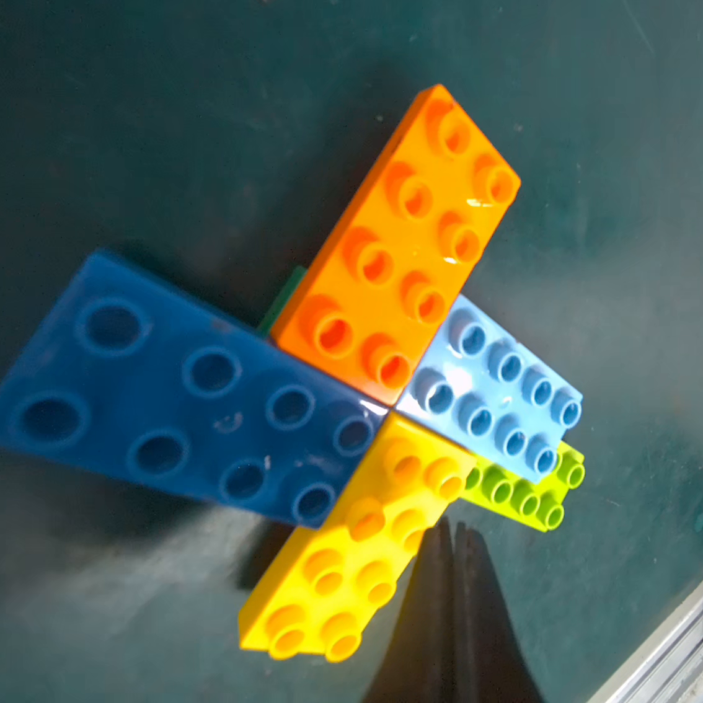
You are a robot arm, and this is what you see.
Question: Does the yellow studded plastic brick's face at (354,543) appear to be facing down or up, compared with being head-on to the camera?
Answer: Down.

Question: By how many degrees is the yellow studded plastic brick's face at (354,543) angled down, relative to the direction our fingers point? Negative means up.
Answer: -9

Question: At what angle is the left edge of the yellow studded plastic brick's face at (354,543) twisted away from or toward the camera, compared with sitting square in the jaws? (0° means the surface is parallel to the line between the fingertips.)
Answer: 27 degrees toward the camera.

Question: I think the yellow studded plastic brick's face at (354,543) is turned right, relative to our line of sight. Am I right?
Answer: Yes.

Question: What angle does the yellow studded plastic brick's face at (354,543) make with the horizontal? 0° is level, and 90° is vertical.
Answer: 6 degrees.

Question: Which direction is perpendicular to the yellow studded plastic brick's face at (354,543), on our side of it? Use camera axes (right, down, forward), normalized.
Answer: x=0.22, y=0.32, z=-0.92

